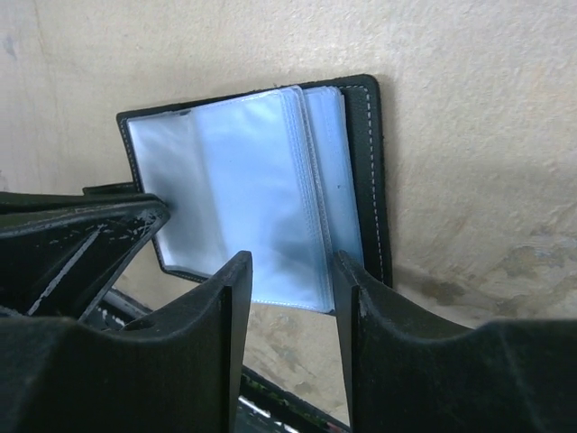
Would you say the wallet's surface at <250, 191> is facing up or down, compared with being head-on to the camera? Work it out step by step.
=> Normal (right, down, forward): (-0.59, 0.33, -0.74)
Result: Down
